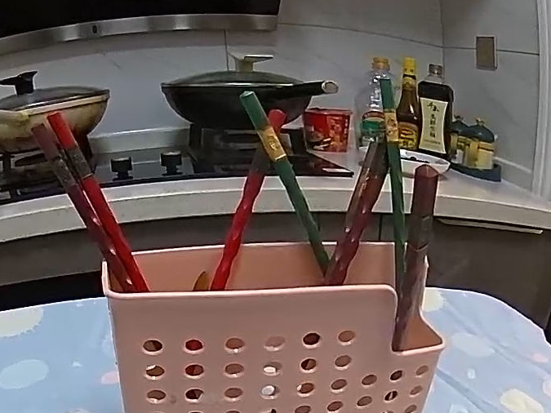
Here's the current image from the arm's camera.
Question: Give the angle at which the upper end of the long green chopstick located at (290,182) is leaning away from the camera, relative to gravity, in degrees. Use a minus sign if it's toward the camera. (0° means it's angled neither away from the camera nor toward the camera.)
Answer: -8

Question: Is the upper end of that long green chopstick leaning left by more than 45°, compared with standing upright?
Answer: no

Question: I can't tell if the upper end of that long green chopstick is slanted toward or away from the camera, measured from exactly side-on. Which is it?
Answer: toward

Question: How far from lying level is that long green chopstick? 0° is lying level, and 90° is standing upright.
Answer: 65°

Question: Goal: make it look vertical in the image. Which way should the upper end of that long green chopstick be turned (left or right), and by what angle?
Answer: turn it right by 25°

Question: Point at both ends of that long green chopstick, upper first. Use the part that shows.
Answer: (245,91) and (329,275)

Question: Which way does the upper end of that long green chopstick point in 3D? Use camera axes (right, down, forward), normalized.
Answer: x=-0.38, y=-0.86, z=-0.34

